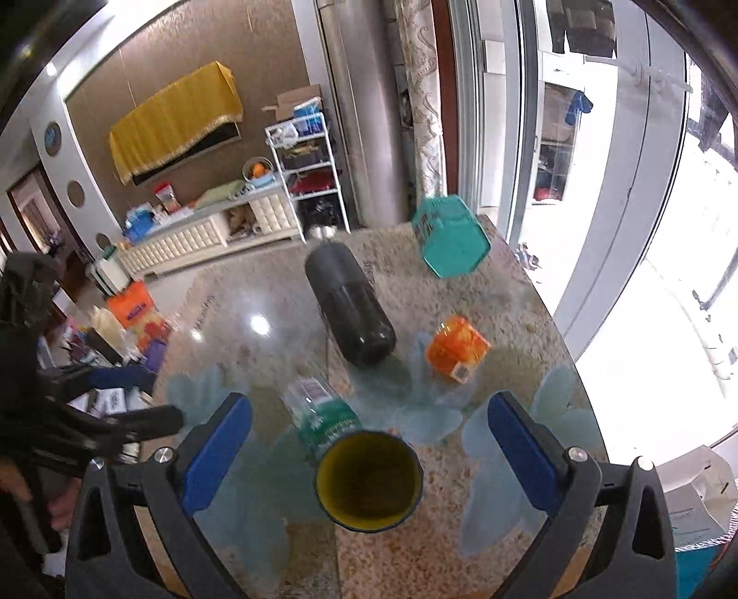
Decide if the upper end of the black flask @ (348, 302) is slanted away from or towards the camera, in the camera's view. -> Away.
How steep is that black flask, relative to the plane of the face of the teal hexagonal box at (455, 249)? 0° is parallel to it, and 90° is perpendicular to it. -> 71°.
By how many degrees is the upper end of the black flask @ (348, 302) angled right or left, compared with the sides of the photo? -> Left by 26°.
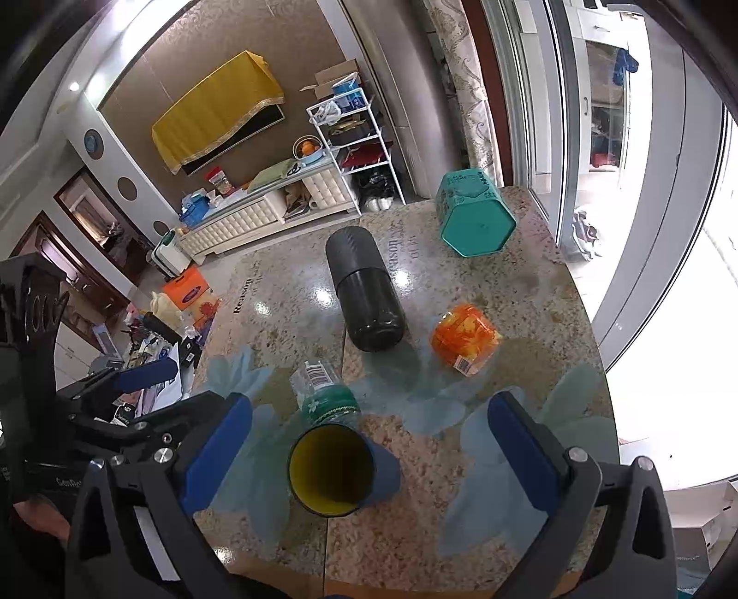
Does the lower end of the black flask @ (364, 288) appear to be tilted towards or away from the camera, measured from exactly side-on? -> Towards.
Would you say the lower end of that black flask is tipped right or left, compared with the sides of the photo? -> Right.
